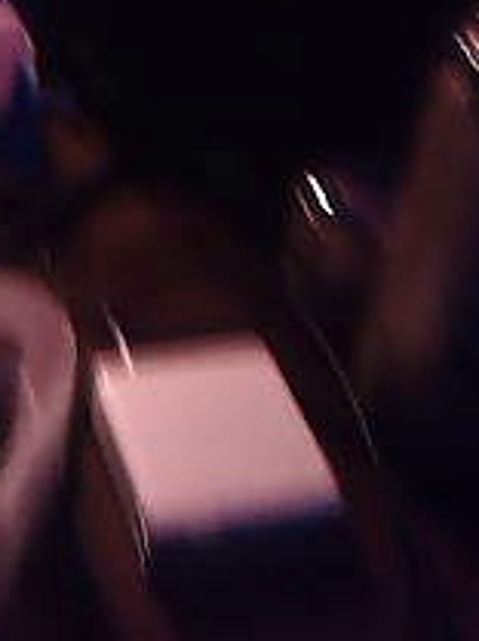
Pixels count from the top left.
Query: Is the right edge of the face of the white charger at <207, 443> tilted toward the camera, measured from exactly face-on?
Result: Nope
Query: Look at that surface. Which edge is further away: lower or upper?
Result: Upper
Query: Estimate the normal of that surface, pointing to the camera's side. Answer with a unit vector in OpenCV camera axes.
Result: (0.19, -0.70, -0.69)
